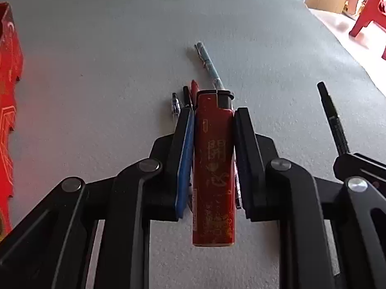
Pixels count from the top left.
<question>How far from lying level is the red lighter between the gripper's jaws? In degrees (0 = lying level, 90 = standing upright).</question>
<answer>21 degrees</answer>
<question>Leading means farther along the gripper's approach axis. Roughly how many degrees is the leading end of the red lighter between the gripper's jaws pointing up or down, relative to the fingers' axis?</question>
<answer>44 degrees up</answer>
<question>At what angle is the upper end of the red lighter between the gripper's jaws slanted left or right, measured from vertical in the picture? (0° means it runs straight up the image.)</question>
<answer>1 degree left</answer>
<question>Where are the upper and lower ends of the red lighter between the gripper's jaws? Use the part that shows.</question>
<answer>(213, 88) and (215, 246)</answer>
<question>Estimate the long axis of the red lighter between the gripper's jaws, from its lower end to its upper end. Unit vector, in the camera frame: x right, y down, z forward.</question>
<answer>[0.02, -0.99, 0.17]</answer>
